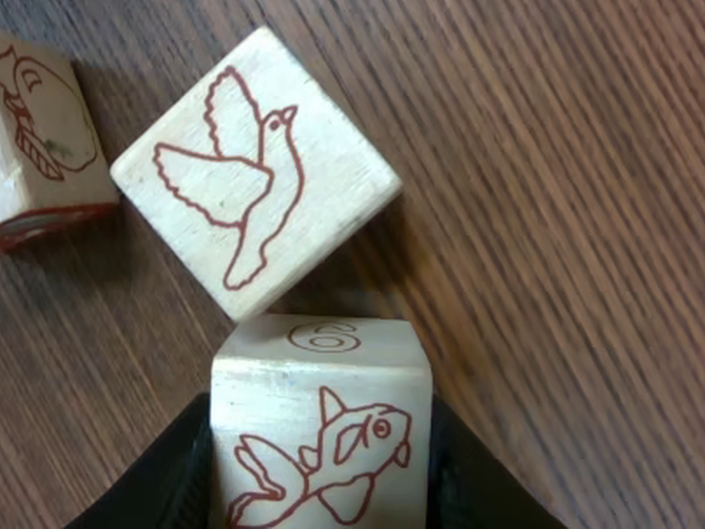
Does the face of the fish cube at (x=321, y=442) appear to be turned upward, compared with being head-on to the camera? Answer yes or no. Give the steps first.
Normal (right, down, forward): [-0.04, 0.08, -1.00]
Result: no
